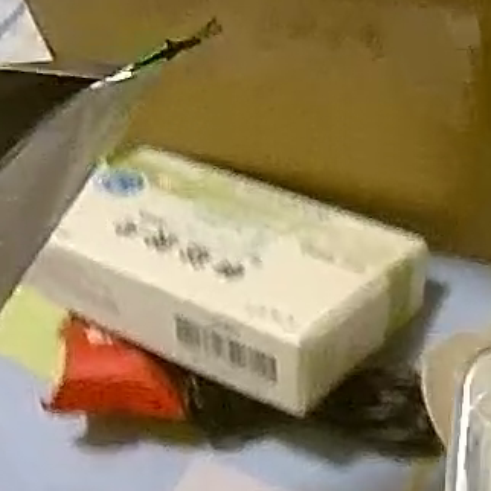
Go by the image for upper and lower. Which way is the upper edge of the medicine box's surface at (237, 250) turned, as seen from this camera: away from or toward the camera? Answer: away from the camera
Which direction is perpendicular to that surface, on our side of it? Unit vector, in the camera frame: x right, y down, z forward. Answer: x=-0.02, y=-0.86, z=-0.51
